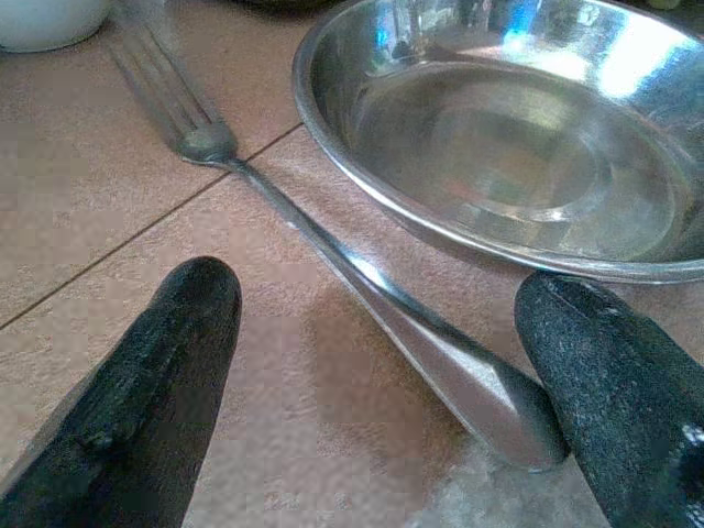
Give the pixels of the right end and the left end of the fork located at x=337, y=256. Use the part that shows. x=561, y=461 and x=101, y=40
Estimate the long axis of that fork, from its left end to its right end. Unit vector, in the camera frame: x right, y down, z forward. (0.64, 0.58, -0.50)
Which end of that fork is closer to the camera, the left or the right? the right end
